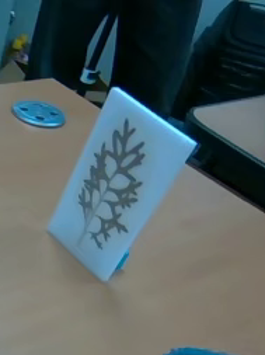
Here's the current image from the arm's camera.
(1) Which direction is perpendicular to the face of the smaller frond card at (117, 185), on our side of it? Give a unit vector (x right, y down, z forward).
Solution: [-0.64, 0.04, -0.77]
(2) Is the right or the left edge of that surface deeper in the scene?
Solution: Left
